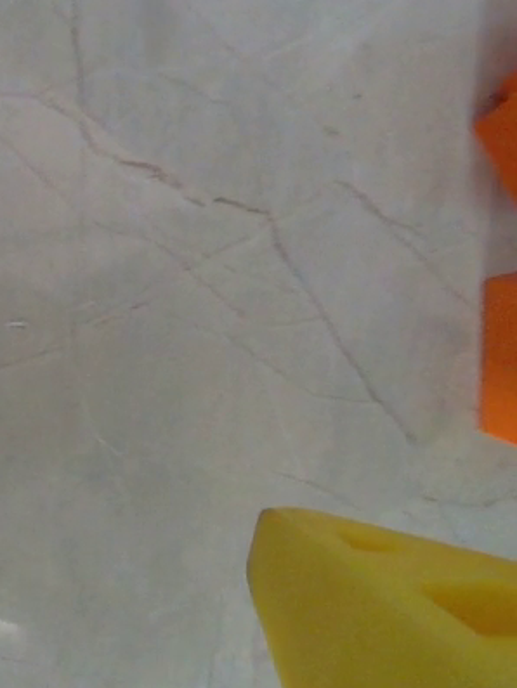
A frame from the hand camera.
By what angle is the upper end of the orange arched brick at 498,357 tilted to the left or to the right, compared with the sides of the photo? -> 1° right.
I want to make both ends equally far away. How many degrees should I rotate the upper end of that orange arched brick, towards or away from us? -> Turn it 23° away from us.
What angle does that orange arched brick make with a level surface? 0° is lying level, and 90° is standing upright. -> 0°.
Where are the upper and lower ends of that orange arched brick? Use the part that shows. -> 499,274 and 498,440
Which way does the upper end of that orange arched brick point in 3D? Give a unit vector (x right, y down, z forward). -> [-0.06, -0.93, -0.37]
